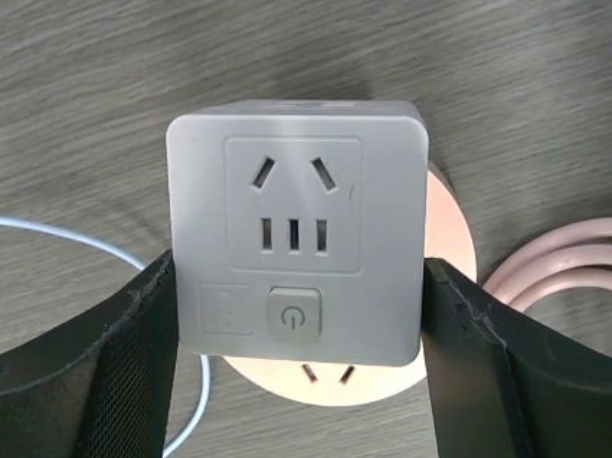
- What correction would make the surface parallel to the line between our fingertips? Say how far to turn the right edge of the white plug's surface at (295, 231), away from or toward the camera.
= turn it 7° away from the camera
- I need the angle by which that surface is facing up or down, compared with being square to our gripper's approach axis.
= 38° up
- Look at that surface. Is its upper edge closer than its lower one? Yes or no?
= yes
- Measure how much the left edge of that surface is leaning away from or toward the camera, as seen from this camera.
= 9° away
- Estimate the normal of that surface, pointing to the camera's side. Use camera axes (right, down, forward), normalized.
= x=-0.13, y=0.27, z=-0.95
